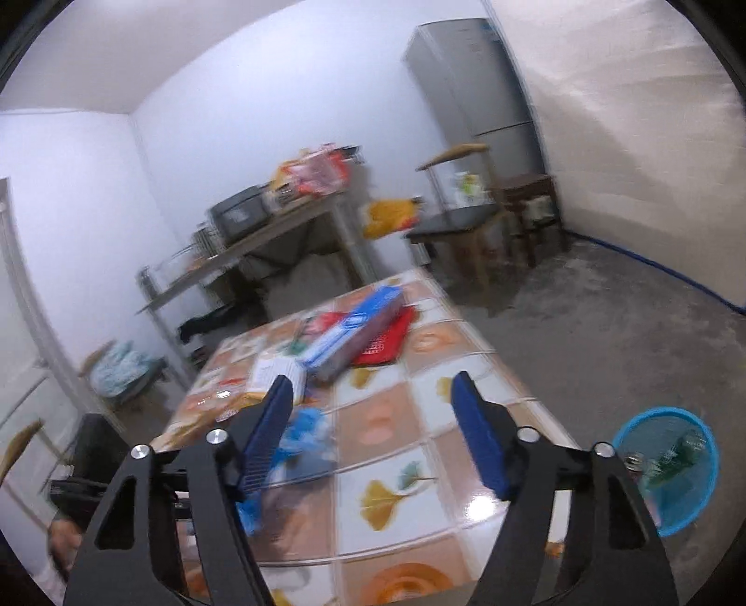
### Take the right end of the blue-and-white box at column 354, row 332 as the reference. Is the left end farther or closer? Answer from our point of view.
Closer

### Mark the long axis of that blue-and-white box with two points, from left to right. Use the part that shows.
column 307, row 378 and column 401, row 287

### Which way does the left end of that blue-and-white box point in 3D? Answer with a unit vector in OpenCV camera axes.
(-0.61, 0.58, -0.54)

